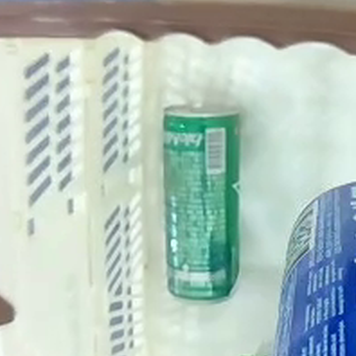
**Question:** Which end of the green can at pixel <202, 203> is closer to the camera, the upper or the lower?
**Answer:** upper

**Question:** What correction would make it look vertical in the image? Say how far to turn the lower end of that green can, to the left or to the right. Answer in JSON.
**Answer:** {"turn": "none", "degrees": 0}

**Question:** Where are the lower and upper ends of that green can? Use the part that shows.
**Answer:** <203, 299> and <202, 106>

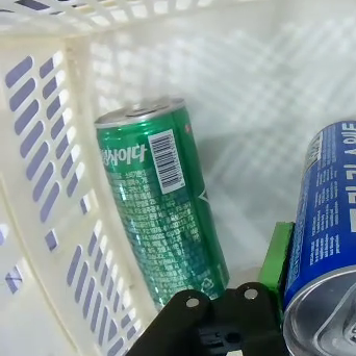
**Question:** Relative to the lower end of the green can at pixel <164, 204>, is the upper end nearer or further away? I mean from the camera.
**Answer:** nearer

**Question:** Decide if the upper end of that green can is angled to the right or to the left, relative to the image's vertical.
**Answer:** left

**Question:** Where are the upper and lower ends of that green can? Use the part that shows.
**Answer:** <140, 102> and <196, 304>

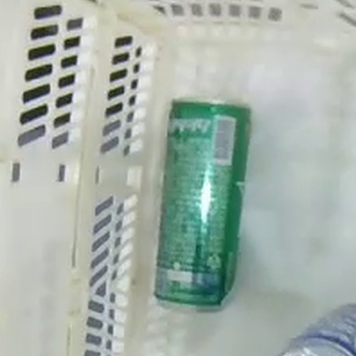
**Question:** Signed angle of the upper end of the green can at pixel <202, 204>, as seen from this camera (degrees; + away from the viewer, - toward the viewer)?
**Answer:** -3

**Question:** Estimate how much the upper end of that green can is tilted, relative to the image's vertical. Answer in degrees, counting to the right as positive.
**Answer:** 4

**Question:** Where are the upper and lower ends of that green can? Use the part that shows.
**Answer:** <209, 101> and <196, 308>

